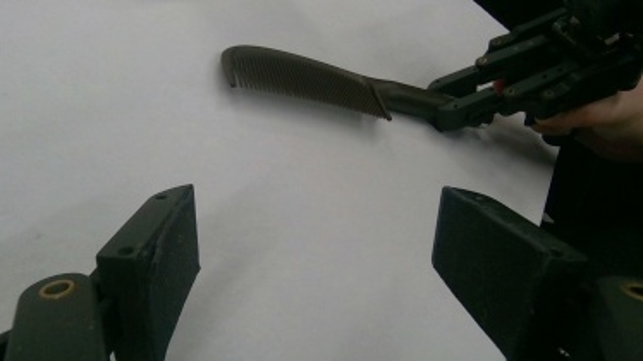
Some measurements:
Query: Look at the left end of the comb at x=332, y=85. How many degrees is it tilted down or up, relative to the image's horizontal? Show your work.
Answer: Ends: left x=221, y=59; right x=447, y=111
Result: 13 deg up
